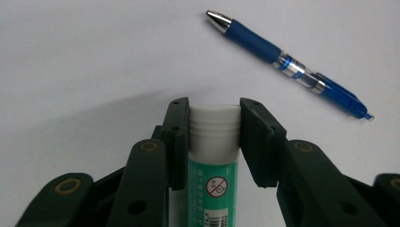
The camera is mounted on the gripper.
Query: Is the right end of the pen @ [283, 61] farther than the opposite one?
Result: yep
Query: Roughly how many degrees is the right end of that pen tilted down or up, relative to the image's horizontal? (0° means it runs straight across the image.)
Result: 32 degrees down
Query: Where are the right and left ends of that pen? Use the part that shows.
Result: [373, 118] and [205, 13]
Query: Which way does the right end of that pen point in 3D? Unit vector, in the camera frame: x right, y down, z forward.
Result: (0.88, 0.43, 0.23)
